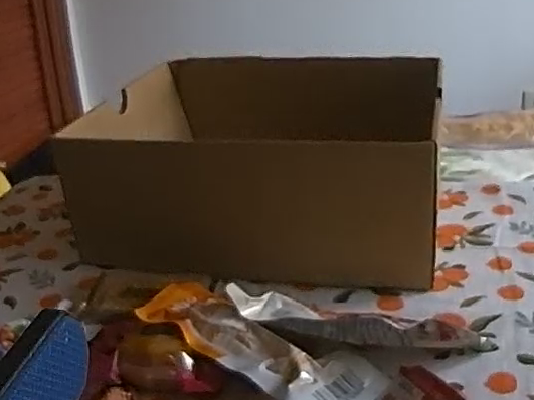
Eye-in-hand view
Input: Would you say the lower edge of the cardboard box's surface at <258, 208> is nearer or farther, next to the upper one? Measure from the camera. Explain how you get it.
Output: Normal (right, down, forward): [-0.26, 0.49, -0.83]
Result: Farther.
